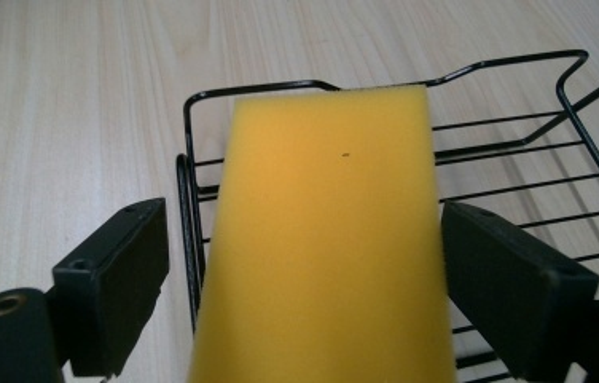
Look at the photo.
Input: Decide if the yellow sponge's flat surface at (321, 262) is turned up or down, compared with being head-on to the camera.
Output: up
